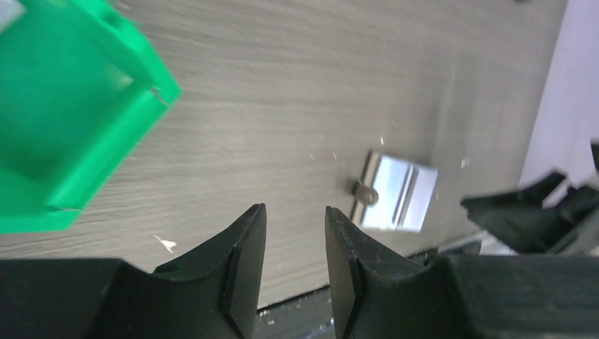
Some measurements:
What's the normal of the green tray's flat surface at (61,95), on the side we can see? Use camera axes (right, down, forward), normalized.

x=0.58, y=0.25, z=-0.77

